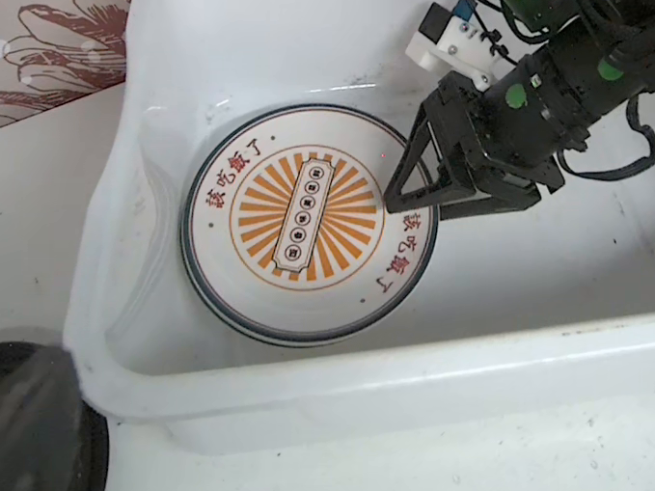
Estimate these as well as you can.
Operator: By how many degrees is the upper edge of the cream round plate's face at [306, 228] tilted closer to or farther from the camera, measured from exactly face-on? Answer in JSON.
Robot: {"direction": "farther", "degrees": 31}
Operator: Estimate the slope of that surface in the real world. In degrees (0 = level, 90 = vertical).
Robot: 1 degree
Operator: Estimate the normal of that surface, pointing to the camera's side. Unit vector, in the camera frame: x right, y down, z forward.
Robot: [0.01, -0.49, -0.87]
